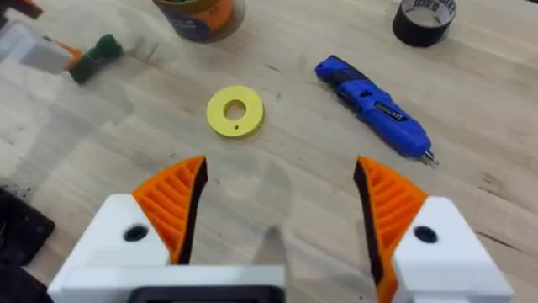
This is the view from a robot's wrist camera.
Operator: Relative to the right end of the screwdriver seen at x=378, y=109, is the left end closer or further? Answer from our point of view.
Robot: further
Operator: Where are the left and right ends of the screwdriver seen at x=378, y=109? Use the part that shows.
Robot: x=323, y=58 and x=437, y=165
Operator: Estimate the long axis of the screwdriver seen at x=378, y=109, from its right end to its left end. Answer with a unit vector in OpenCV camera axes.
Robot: (-0.60, -0.72, 0.34)
